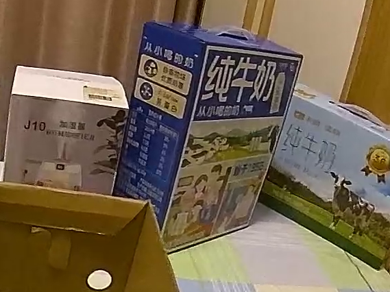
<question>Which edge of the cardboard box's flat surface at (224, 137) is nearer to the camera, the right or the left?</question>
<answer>the left edge</answer>
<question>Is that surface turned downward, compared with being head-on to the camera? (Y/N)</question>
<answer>Y</answer>
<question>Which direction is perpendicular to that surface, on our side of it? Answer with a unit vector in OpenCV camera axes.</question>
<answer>x=0.73, y=0.39, z=-0.56</answer>
